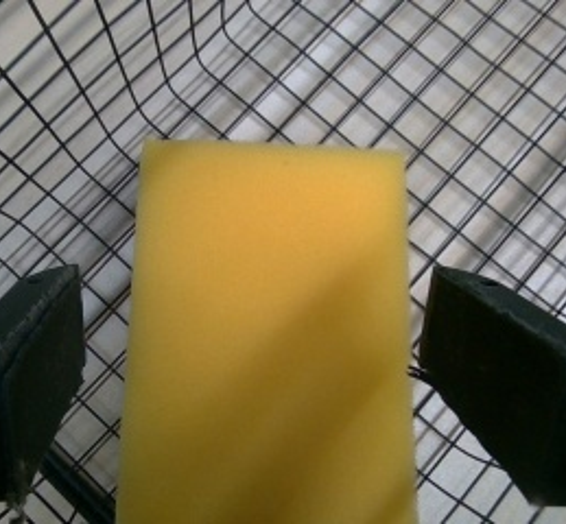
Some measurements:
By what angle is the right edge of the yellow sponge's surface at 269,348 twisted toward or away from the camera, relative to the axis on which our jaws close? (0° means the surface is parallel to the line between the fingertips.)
0 degrees
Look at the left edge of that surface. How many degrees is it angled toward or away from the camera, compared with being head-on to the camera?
toward by 6 degrees
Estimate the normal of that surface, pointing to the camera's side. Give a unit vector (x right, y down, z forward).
x=0.14, y=-0.18, z=-0.97
